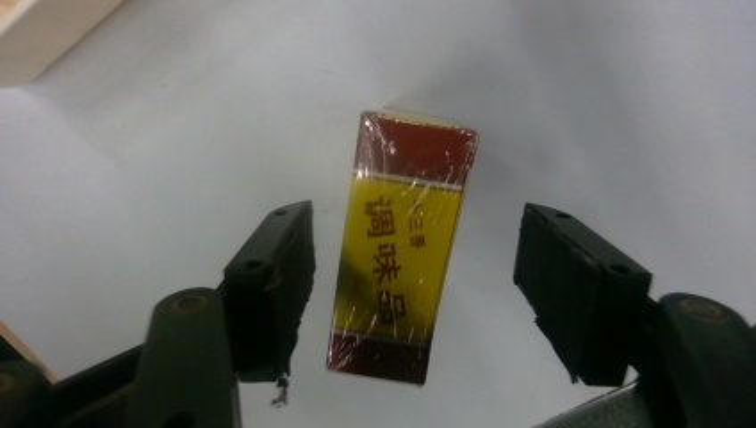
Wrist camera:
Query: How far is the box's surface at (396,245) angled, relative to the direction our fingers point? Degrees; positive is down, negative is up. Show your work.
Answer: Normal (right, down, forward): [-0.04, 0.26, -0.97]
Fingers: [-0.01, -0.31, 0.95]
Result: -3
